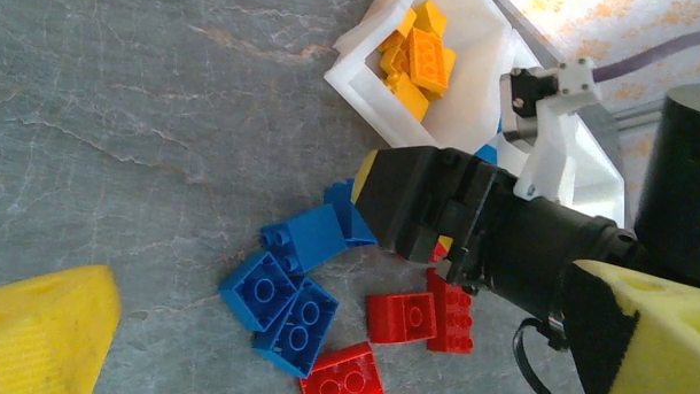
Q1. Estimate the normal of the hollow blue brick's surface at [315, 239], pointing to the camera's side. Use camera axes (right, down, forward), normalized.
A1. (0.65, -0.15, -0.74)

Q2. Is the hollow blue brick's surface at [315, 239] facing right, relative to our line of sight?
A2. Yes.

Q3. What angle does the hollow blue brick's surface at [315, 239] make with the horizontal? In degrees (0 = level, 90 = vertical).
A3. 1 degree.

